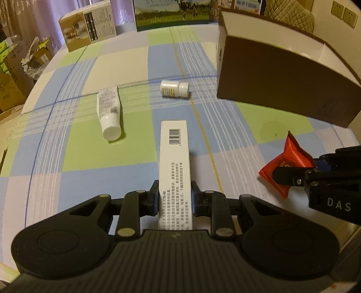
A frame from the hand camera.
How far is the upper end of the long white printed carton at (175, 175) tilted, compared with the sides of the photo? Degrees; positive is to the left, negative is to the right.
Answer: 3
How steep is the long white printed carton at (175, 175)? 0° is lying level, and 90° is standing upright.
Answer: 1 deg
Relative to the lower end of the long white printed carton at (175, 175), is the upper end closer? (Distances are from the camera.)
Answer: no
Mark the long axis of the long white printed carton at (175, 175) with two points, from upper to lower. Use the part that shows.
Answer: (172, 120) and (178, 230)
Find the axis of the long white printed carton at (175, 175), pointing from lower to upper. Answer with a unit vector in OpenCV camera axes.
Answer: [-0.06, -0.86, 0.50]
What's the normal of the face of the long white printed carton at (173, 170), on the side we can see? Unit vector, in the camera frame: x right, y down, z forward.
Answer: [0.03, -0.50, -0.86]
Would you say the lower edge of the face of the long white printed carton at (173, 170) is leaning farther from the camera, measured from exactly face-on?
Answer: no
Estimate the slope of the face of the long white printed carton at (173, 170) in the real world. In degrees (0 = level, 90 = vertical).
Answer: 2 deg
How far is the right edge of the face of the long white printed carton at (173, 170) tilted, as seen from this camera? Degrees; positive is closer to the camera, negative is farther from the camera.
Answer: 0
